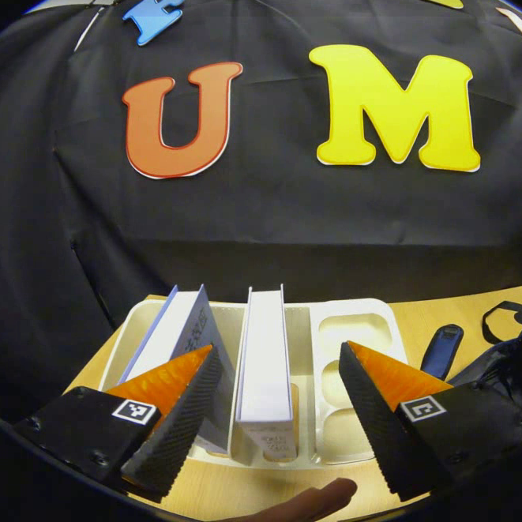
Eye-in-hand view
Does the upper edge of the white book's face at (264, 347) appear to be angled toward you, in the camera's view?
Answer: Nope.
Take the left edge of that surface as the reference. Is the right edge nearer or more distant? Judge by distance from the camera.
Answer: Nearer.
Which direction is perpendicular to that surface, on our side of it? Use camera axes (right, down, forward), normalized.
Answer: x=-0.11, y=-0.89, z=-0.44
